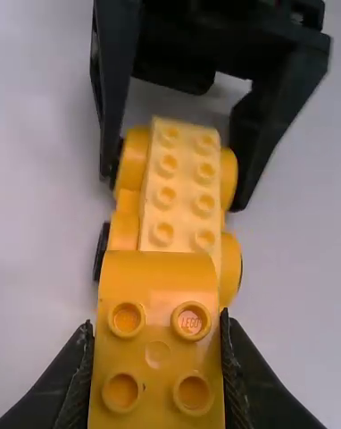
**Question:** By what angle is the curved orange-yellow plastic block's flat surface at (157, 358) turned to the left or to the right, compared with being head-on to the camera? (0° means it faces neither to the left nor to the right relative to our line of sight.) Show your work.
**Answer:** Normal (right, down, forward): (0.07, -0.38, -0.92)
Result: 2 degrees to the right

